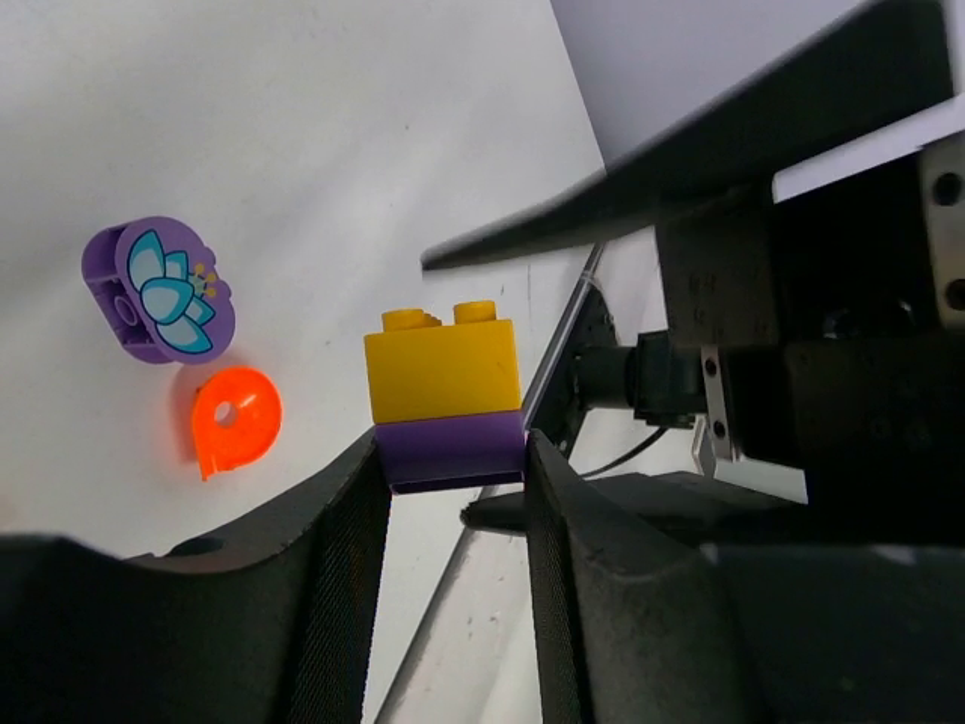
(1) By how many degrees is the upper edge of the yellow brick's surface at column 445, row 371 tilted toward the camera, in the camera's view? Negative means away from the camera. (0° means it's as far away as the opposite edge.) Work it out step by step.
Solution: Normal (right, down, forward): [0.00, 0.03, -1.00]
Result: 3
